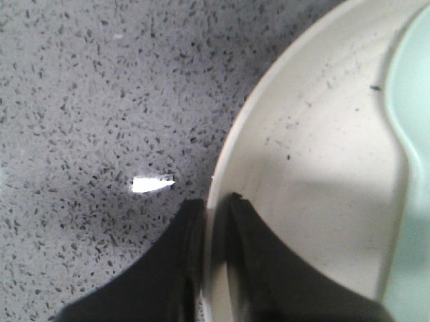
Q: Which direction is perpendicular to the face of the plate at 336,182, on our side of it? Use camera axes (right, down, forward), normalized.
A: [-0.07, 0.17, -0.98]
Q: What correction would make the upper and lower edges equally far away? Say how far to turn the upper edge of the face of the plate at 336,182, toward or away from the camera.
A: Turn it 14° away from the camera
